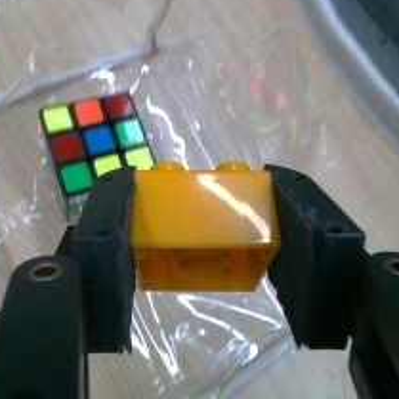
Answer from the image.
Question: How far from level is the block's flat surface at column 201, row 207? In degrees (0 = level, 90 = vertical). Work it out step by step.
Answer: Normal (right, down, forward): [0.05, -0.49, -0.87]
Up: [0.25, -0.25, -0.94]
Result: 19°.

